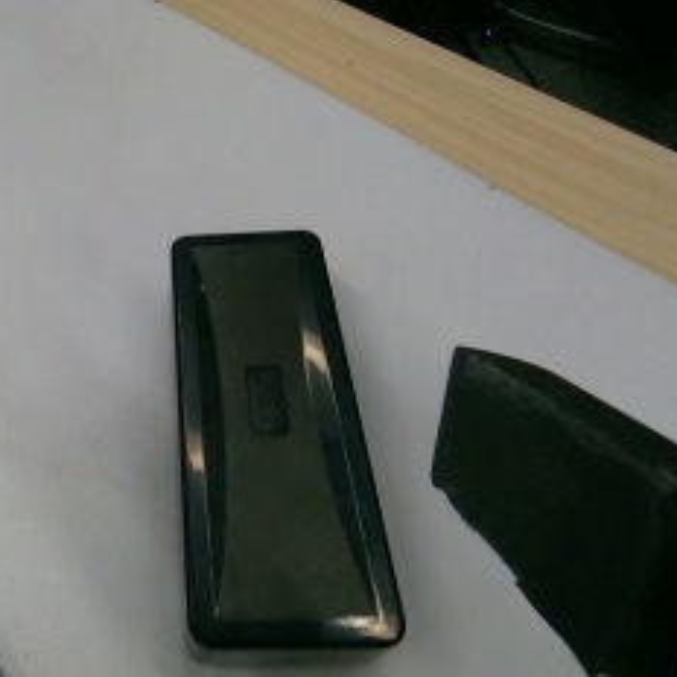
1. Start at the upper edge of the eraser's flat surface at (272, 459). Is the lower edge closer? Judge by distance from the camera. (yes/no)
yes
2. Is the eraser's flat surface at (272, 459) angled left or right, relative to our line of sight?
right
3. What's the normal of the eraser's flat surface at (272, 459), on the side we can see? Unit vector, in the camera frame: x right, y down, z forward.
x=0.20, y=-0.54, z=-0.81
